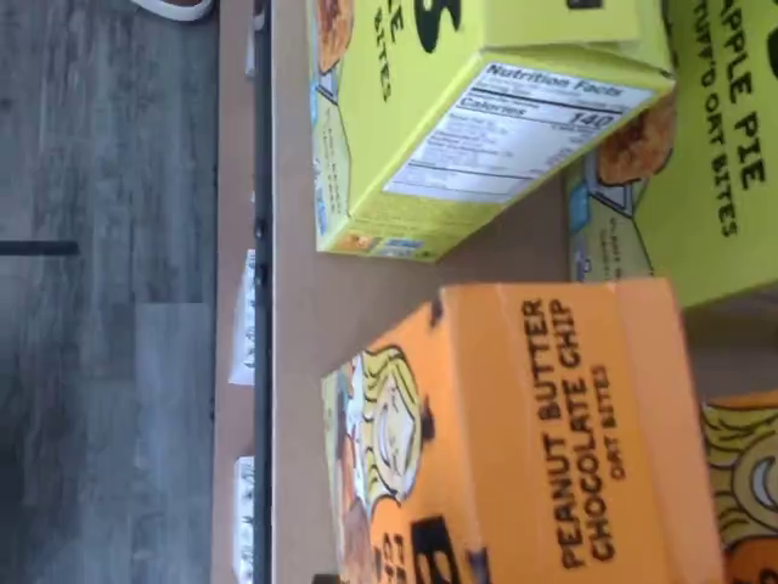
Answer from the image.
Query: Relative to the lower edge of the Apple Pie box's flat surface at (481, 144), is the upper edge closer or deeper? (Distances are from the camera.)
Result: Closer.
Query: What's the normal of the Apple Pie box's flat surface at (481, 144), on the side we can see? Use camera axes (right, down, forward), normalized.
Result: x=0.00, y=0.97, z=-0.24
